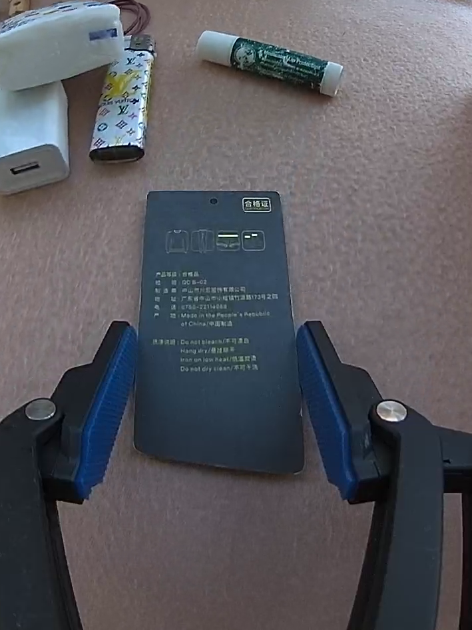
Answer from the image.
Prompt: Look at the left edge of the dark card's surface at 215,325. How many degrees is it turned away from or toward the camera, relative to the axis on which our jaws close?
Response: away by 1°

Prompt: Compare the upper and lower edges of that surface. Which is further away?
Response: upper

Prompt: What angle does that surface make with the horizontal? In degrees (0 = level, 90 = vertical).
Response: 2°

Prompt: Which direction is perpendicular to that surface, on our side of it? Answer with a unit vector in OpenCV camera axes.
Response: [0.03, -0.33, -0.94]

